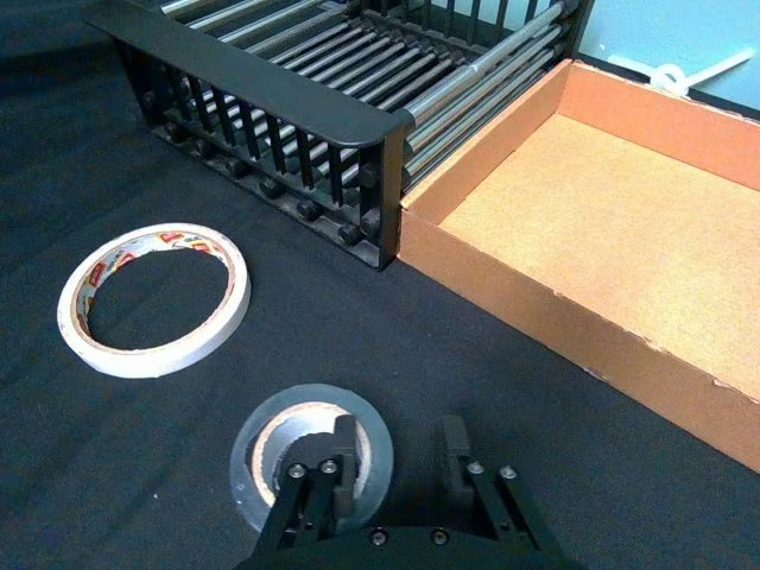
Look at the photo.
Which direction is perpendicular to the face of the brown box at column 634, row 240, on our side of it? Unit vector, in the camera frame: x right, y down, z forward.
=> (0.00, -0.63, -0.78)
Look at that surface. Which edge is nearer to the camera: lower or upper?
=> lower
